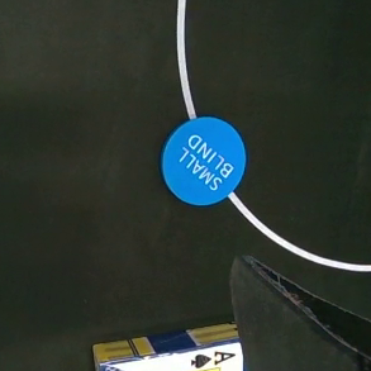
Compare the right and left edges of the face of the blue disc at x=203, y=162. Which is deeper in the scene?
right
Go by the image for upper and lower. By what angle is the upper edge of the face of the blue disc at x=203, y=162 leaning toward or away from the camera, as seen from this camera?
toward by 8 deg
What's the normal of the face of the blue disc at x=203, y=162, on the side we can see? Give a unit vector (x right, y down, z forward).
[0.34, 0.17, -0.92]
